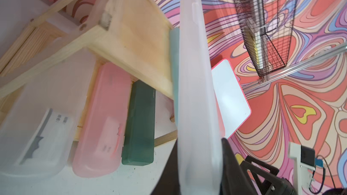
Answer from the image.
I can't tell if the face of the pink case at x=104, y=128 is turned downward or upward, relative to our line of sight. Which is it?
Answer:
Upward
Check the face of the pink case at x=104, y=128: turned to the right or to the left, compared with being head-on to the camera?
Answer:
To the right
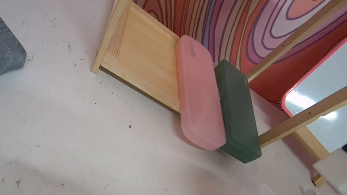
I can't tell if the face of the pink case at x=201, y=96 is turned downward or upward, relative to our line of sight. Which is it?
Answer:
Upward
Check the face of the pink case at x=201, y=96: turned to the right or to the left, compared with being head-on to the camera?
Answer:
To the right
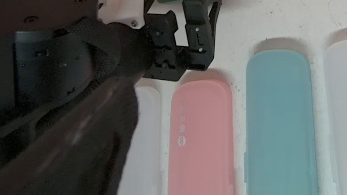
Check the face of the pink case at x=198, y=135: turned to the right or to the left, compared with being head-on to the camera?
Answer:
To the left
